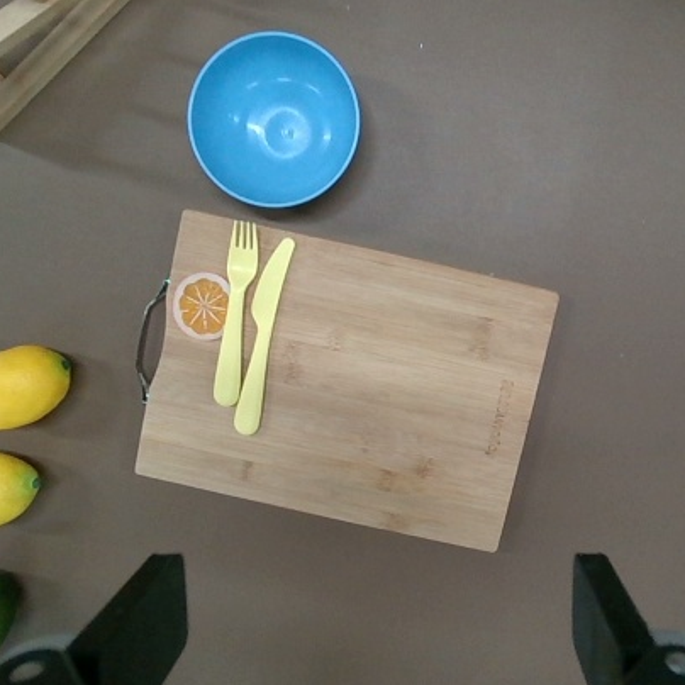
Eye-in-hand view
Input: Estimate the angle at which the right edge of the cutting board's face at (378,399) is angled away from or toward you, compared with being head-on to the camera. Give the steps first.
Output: Normal (right, down, forward): (-0.12, 0.13, -0.98)
Result: 4° toward
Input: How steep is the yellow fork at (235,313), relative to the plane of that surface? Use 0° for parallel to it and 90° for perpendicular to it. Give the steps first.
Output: Ends: upper (245,222); lower (224,405)
Axis, lower to upper (right, down, forward): (0.13, -0.98, -0.14)
Other normal: (-0.12, 0.13, -0.98)
Result: 0°
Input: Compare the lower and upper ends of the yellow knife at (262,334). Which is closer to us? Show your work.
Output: Ends: upper (279,235); lower (246,435)
Axis, lower to upper (right, down, forward): (0.17, -0.97, -0.15)
Result: Upper
